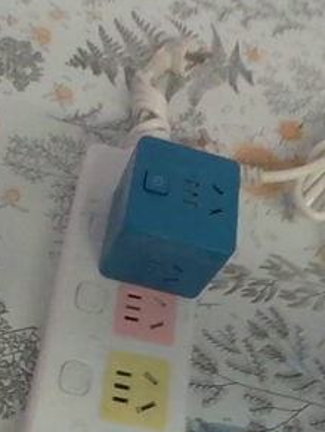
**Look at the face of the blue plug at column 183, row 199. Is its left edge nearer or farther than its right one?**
nearer

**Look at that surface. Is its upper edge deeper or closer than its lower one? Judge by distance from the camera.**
deeper

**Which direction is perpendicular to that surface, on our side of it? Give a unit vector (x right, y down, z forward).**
(0.29, -0.44, -0.85)

